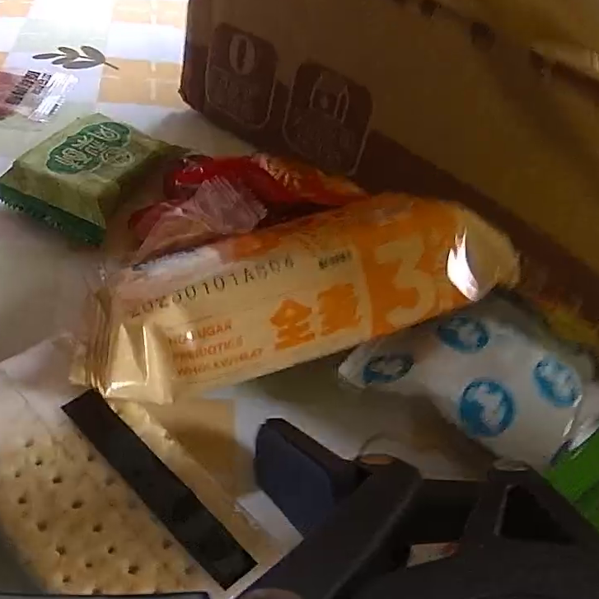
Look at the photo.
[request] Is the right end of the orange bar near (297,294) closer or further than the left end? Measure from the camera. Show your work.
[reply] Ends: right (507,225); left (81,356)
Axis, left to right (right, down, forward): x=0.93, y=-0.28, z=0.25
Result: Further.
